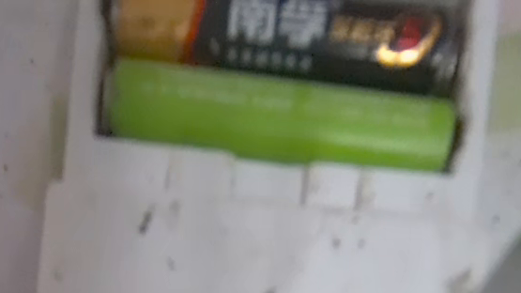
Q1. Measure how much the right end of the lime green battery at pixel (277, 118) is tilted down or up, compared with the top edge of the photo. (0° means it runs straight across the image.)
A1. Down by 7°

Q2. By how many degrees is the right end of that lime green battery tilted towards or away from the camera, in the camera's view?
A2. Towards by 1°

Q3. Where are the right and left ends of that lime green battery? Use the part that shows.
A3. (454, 140) and (104, 98)

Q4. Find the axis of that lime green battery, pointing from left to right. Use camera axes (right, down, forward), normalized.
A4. (0.99, 0.12, -0.04)

